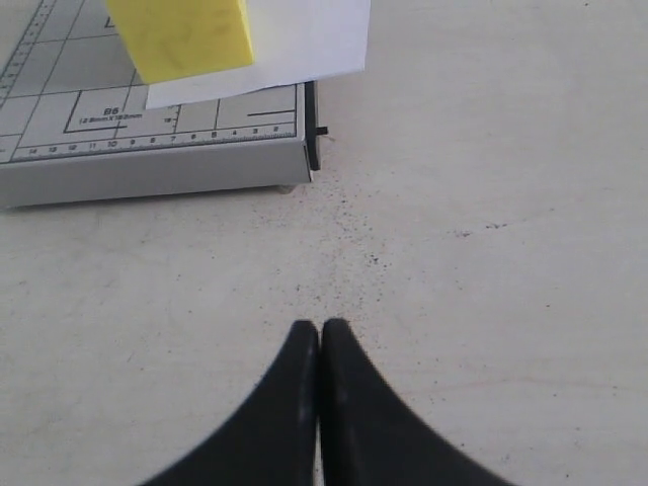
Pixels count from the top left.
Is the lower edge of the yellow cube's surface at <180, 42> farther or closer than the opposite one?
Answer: farther
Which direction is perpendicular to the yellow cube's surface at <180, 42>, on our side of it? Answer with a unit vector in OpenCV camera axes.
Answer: x=0.18, y=0.83, z=-0.53
